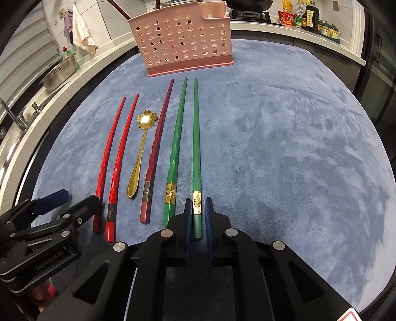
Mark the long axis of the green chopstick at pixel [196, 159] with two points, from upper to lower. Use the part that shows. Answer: [196, 78] and [197, 240]
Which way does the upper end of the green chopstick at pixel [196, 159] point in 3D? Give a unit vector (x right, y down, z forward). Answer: [-0.01, -0.83, 0.56]
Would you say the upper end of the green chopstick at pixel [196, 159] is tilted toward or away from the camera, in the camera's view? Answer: away
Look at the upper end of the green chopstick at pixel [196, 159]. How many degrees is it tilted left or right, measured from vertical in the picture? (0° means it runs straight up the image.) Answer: 1 degree left
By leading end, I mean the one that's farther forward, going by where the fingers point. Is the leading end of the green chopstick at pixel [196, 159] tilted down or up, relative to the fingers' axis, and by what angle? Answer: 43 degrees up
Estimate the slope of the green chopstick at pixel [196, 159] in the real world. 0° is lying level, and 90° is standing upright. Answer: 1 degree
